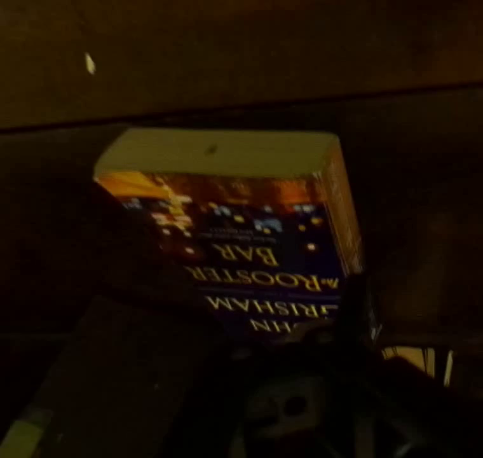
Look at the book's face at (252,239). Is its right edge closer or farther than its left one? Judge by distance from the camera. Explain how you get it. Normal (right, down, forward): [-0.30, 0.76, -0.58]
Result: closer
